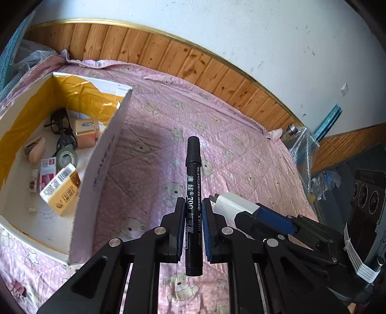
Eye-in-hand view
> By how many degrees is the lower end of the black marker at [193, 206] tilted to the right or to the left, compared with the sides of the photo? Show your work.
Ends: lower [192, 276]; upper [194, 136]
Result: left by 1°
